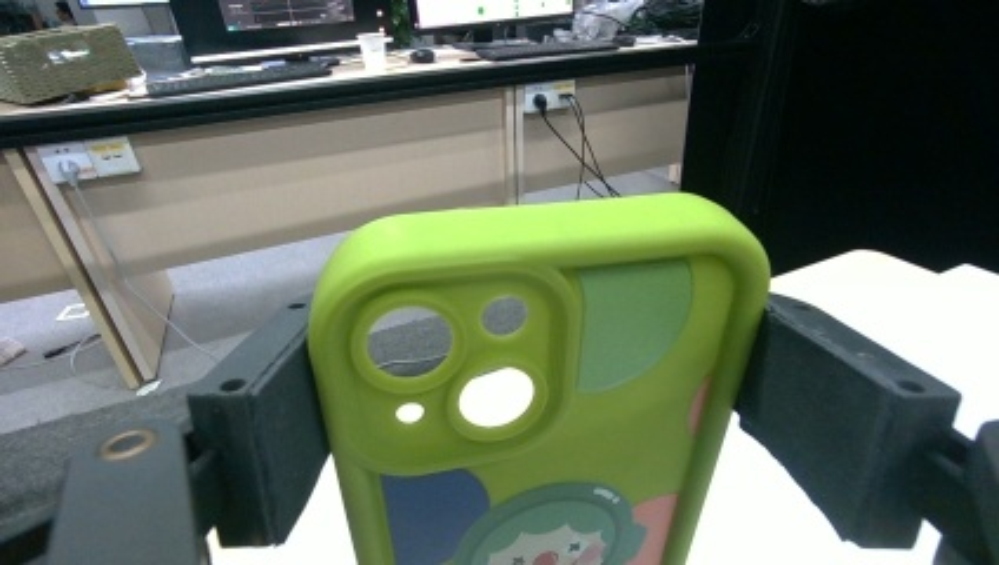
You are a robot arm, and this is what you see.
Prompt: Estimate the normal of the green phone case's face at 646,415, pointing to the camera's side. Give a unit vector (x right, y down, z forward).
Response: (0.18, 0.40, -0.90)

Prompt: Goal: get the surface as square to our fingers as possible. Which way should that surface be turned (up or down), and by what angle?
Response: turn it up by 6 degrees

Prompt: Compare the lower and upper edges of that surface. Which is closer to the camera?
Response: upper

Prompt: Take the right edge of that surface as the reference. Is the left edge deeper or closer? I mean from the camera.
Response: closer

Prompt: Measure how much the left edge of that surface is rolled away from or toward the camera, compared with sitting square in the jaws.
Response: toward by 10 degrees

